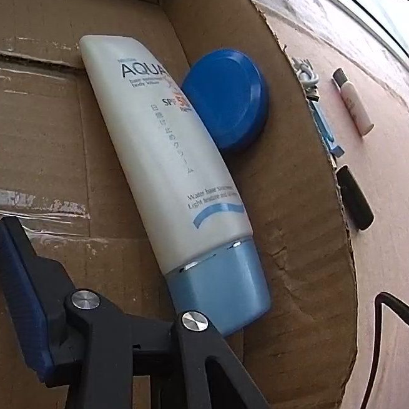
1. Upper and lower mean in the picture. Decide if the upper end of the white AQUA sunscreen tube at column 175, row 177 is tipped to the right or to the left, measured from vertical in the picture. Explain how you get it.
Ends: upper column 98, row 27; lower column 225, row 336
Result: Left
